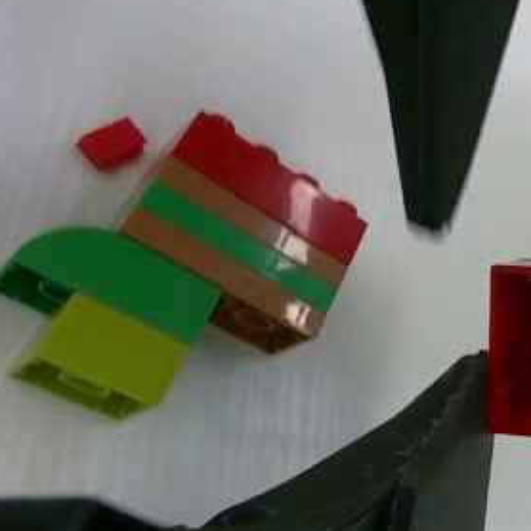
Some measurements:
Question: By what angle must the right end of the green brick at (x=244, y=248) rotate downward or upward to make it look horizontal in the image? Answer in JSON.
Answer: {"turn": "up", "degrees": 30}

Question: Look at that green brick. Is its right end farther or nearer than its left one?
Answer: Farther.

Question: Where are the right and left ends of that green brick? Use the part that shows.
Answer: (x=334, y=301) and (x=145, y=190)

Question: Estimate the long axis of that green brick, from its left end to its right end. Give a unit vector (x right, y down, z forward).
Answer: [0.82, 0.52, 0.23]

